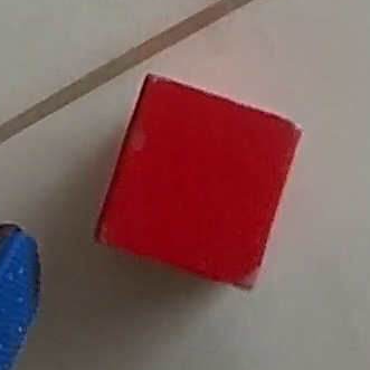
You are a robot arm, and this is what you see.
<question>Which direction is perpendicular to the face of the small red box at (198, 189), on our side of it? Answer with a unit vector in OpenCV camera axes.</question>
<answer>[0.03, 0.02, -1.00]</answer>
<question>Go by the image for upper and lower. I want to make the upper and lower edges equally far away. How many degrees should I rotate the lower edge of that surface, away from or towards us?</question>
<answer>turn it 1 degree towards us</answer>
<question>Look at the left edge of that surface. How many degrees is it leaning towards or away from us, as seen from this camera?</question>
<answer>3 degrees towards us</answer>
